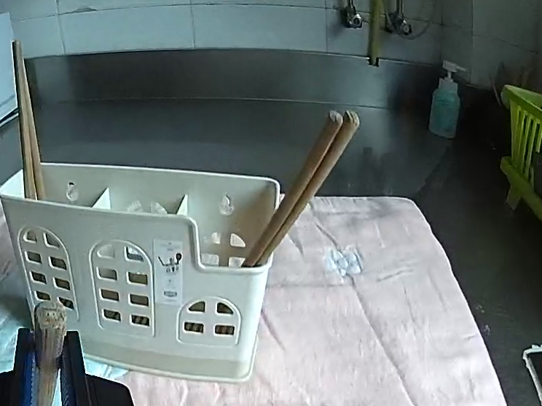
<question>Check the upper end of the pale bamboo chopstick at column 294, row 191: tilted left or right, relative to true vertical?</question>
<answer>Right</answer>
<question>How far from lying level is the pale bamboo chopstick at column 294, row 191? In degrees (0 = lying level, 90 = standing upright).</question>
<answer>62 degrees</answer>
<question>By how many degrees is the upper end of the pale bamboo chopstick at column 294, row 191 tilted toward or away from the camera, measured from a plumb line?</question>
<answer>Toward by 22 degrees</answer>
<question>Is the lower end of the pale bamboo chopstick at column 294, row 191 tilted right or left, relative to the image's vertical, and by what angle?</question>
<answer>Left by 31 degrees</answer>
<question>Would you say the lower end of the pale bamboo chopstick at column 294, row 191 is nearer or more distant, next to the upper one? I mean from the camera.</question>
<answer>More distant</answer>
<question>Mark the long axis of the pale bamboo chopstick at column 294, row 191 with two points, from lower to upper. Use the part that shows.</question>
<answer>column 245, row 267 and column 338, row 113</answer>
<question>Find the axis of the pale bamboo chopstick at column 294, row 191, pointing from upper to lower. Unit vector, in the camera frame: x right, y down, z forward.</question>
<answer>[-0.35, 0.57, 0.75]</answer>
